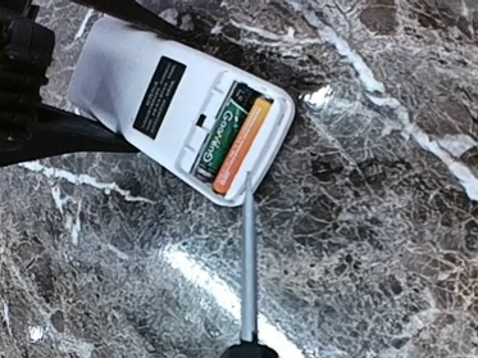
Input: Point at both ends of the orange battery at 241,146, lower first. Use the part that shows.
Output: 217,193 and 266,99
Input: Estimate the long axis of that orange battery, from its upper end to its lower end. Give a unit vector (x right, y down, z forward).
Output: [-0.45, 0.88, 0.18]
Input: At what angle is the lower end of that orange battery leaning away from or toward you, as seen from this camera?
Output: away by 7°
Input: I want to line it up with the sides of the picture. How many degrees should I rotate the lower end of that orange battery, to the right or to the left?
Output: turn it right by 27°
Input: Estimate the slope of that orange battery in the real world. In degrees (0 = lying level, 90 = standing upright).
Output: 1°
